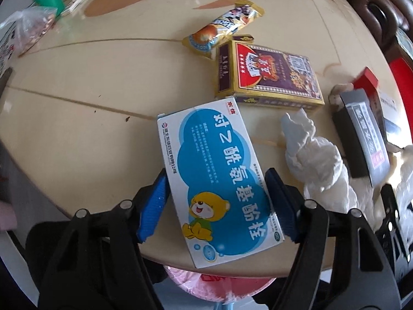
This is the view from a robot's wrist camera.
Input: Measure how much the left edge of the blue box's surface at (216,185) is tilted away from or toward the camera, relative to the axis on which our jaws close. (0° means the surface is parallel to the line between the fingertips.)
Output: 2° away.
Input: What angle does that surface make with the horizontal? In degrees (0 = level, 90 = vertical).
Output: 5°.
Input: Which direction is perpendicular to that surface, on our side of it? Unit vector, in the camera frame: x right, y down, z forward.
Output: (-0.09, -0.24, -0.97)
